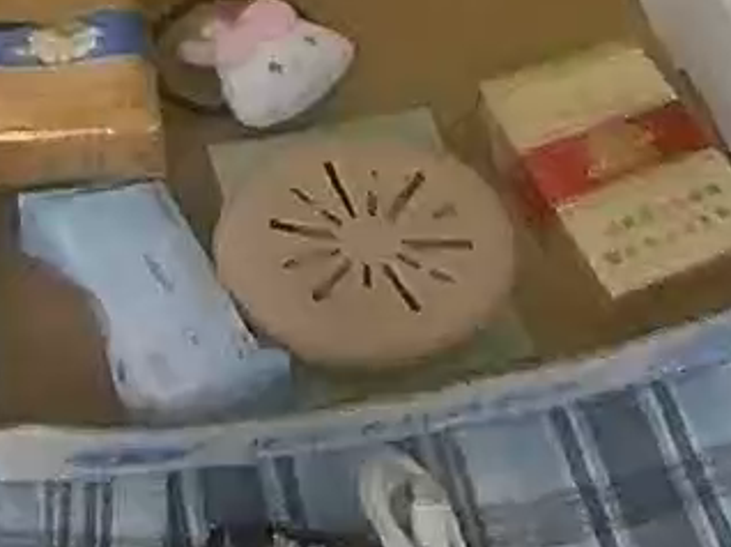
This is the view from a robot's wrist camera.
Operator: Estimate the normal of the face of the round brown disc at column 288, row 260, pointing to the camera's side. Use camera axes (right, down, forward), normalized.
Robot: [0.15, -0.44, -0.89]
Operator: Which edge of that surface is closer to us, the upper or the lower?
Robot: The lower edge
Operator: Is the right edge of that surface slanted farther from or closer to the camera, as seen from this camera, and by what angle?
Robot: Farther from the camera by 7°
